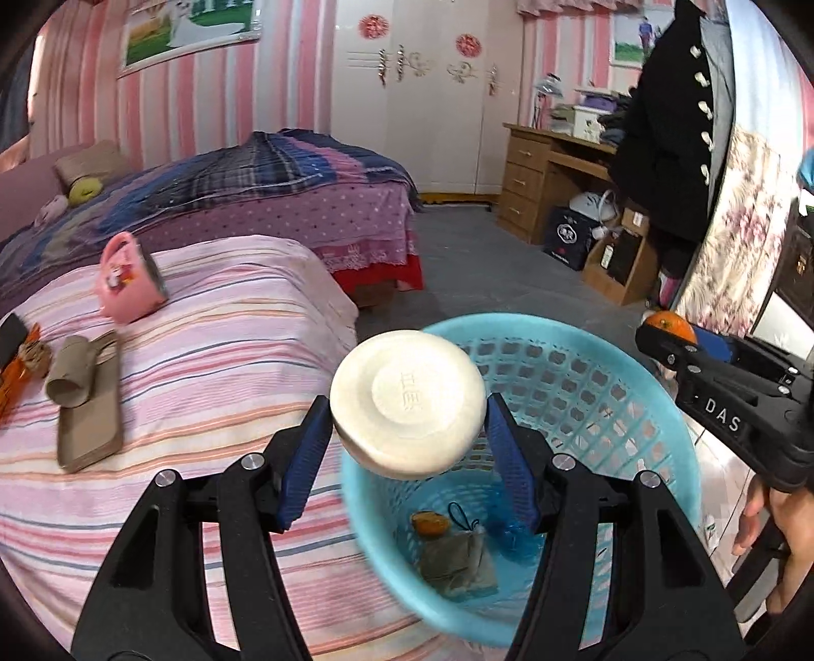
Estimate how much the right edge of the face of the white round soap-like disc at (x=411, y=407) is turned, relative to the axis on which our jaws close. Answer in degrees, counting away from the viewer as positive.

1

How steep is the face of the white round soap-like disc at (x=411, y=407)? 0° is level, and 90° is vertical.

15°

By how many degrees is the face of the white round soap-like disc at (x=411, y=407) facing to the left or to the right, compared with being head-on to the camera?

2° right

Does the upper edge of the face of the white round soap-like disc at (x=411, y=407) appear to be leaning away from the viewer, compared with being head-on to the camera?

yes

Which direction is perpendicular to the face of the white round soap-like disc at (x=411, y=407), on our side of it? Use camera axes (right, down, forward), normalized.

[0.03, -0.56, -0.83]

